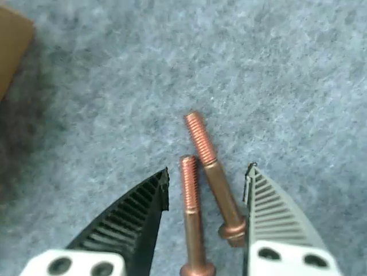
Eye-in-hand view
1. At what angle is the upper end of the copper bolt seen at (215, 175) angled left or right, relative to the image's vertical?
left by 21°
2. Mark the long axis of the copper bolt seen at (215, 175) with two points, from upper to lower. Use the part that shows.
(191, 112) and (242, 246)
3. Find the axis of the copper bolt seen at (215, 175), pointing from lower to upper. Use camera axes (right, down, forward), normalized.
(-0.36, -0.93, -0.06)
